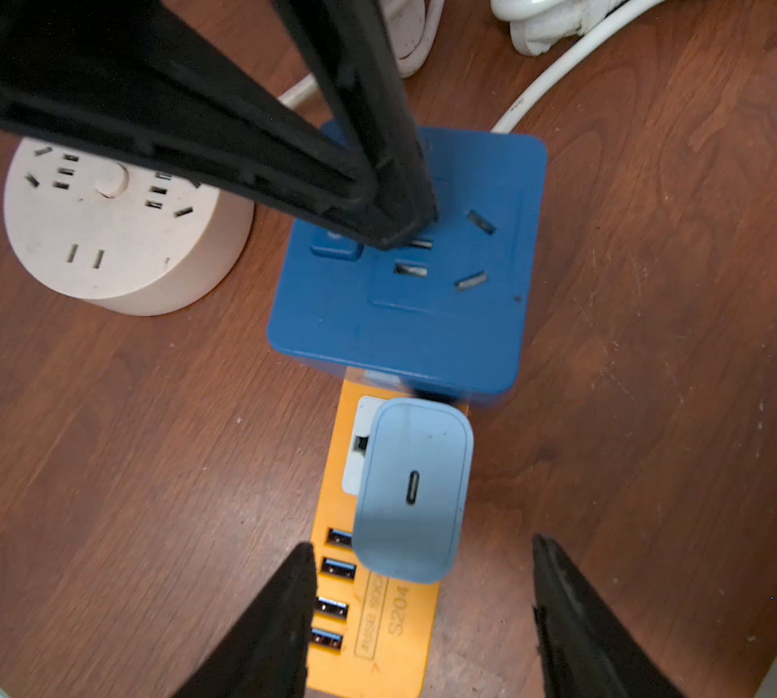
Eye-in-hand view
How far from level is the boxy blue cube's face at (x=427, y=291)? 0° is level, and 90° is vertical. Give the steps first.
Normal (right, down, forward): (-0.19, -0.24, -0.95)
Up: (-0.15, -0.15, -0.98)
Result: 6 degrees

